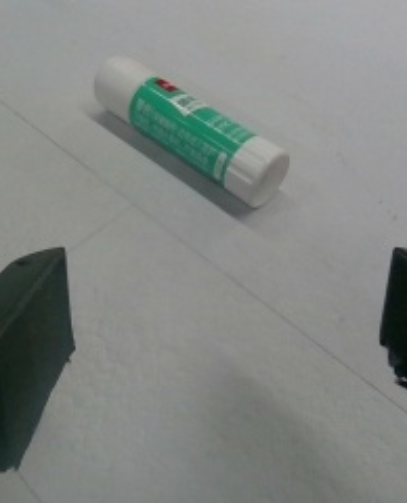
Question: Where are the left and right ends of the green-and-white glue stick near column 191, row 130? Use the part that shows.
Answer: column 100, row 68 and column 277, row 188

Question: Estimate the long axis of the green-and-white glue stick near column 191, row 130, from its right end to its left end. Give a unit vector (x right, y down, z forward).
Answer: [-0.73, -0.59, 0.35]

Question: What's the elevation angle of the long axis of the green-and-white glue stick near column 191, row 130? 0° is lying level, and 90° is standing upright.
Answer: 2°.

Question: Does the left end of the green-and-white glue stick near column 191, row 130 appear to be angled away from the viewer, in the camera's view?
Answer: Yes.

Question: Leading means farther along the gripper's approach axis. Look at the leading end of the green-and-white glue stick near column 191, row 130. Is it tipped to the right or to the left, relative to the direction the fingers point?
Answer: Left.

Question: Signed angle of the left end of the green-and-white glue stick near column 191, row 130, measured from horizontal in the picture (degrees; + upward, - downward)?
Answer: 34

